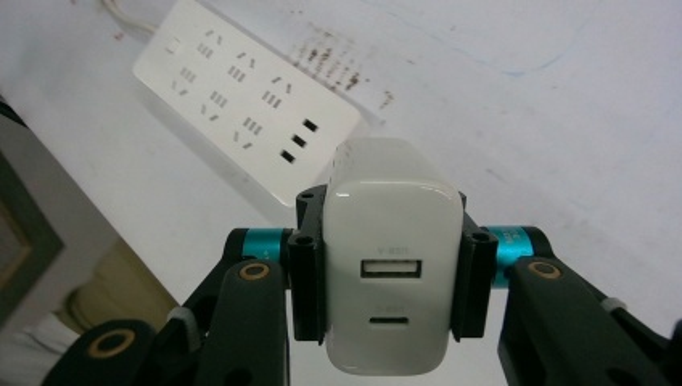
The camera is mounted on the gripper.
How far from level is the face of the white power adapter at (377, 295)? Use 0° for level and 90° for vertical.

31 degrees

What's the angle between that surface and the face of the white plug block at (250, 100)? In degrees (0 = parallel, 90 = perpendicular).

31 degrees

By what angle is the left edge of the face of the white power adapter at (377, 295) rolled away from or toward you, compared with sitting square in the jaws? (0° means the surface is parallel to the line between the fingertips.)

away from me by 1 degree

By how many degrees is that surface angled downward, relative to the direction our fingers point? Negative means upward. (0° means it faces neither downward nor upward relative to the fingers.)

0

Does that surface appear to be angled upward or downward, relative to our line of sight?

downward

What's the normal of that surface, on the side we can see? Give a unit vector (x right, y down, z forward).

(-0.01, 0.31, -0.95)

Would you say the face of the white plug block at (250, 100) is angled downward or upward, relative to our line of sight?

upward

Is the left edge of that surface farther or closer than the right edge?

farther

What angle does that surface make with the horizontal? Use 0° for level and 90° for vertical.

0 degrees

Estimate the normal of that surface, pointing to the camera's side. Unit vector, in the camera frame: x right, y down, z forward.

(-0.30, -0.14, -0.94)

